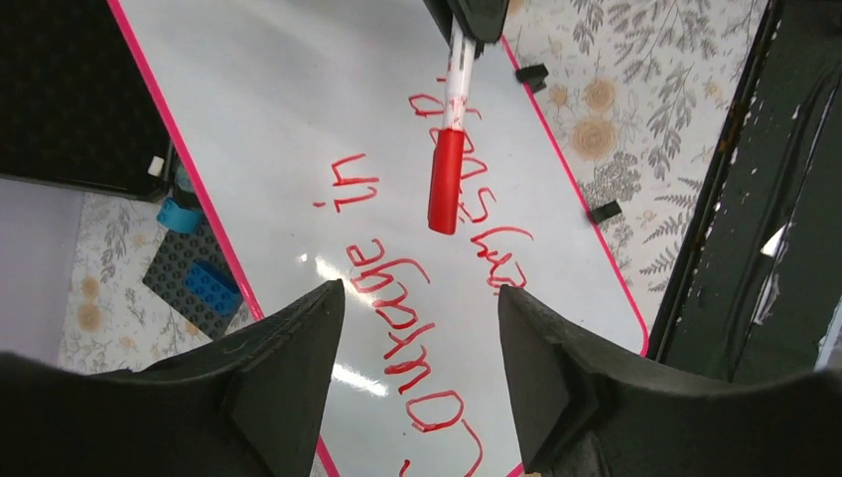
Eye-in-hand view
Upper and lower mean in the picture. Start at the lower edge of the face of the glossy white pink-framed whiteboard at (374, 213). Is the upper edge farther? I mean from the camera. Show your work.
Normal (right, down, forward): (0.43, -0.24, -0.87)
Result: yes
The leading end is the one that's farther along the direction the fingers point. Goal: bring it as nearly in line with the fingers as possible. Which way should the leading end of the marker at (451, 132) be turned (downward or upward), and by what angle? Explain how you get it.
Ends: upper (467, 20); lower (438, 233)
Axis, lower to upper (right, down, forward): (0.13, -0.99, -0.01)
Fingers: (0.00, -0.76, 0.65)
Result: turn it 41° downward
